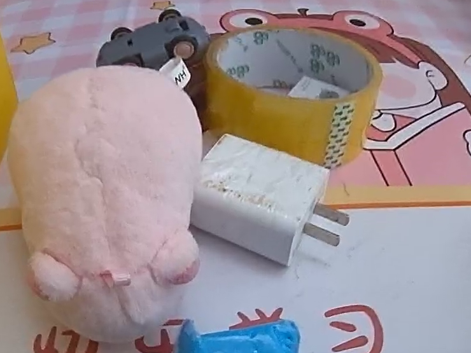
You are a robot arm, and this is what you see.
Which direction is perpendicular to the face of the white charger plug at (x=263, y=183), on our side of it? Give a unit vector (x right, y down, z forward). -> [0.05, -0.71, -0.70]
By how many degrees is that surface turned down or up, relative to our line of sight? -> 44° up
